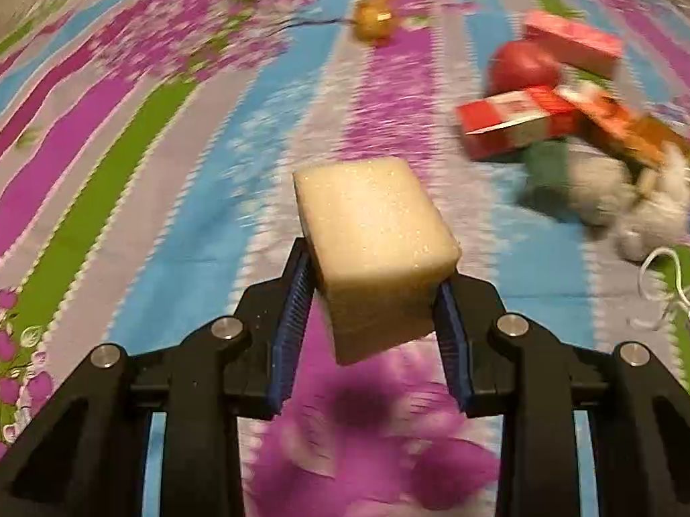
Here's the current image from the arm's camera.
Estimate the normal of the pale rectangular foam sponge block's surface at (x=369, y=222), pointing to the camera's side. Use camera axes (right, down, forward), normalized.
x=0.02, y=-0.52, z=-0.85

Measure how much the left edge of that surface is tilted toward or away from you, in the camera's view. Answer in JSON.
{"direction": "toward", "degrees": 4}

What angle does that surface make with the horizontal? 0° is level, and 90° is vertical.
2 deg

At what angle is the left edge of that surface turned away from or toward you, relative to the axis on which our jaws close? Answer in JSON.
{"direction": "toward", "degrees": 3}

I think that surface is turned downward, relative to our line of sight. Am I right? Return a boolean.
False

